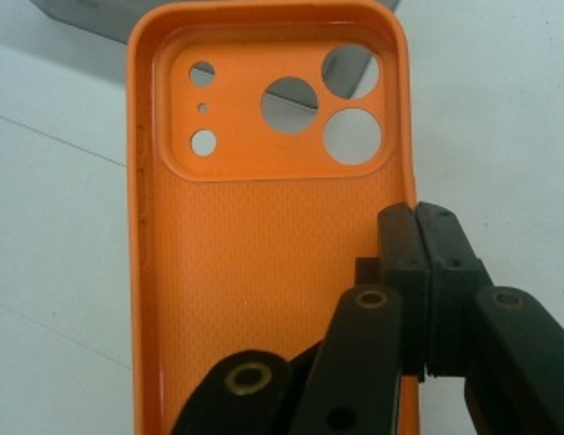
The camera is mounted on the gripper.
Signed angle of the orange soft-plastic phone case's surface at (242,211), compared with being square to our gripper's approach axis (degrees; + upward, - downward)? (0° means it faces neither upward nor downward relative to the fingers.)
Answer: 19
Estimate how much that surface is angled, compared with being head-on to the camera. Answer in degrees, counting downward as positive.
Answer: -2
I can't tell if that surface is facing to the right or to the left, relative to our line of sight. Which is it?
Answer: Left.
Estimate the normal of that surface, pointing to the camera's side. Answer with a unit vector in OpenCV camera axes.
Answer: x=-0.20, y=-0.01, z=-0.98
